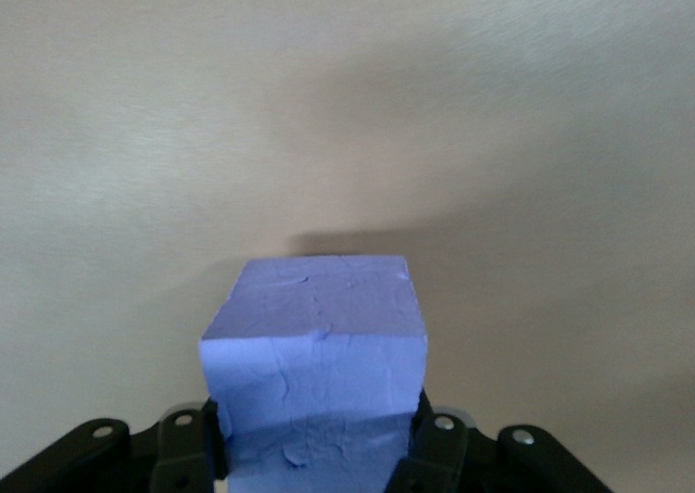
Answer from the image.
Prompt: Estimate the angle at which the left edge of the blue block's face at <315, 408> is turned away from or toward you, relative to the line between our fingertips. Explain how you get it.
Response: Normal (right, down, forward): [0.02, 0.32, -0.95]
Line between the fingertips: [1.00, -0.02, -0.01]
Result: toward by 2 degrees

